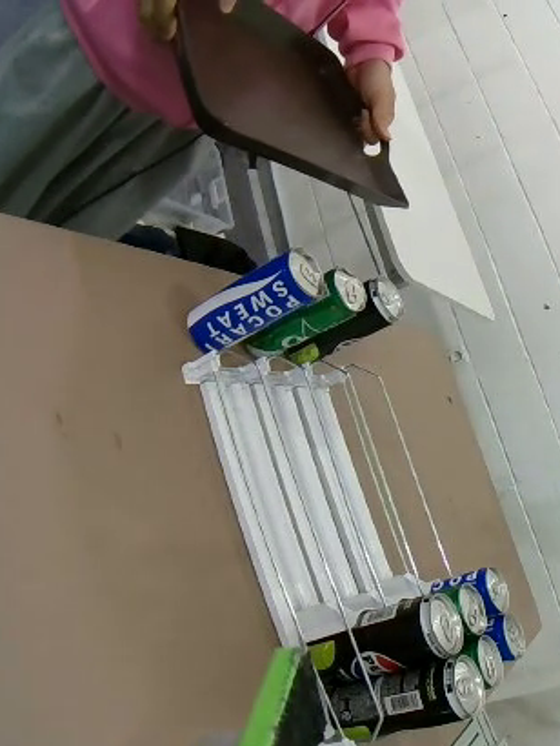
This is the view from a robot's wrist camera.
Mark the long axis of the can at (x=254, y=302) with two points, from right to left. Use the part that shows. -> (x=316, y=266) and (x=193, y=341)
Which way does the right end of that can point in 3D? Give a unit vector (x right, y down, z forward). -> [0.77, -0.41, -0.49]
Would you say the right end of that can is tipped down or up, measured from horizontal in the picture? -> Up
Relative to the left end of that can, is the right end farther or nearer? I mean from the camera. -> Nearer
